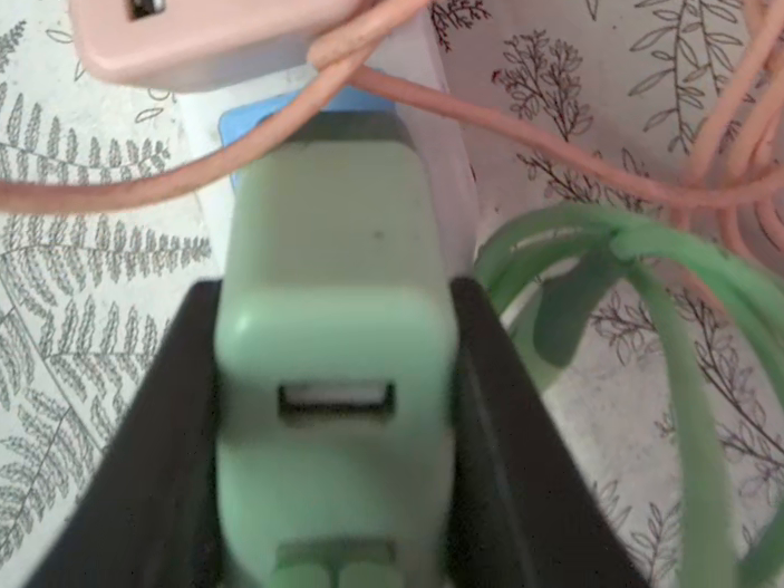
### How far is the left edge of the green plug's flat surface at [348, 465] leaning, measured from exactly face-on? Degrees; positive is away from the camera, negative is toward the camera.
-3

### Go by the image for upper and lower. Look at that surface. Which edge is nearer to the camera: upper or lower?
Upper

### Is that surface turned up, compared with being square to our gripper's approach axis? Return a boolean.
True

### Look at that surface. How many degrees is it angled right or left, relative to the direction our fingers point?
1° right

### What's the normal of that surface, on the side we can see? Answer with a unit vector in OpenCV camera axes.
(0.09, 0.54, -0.84)

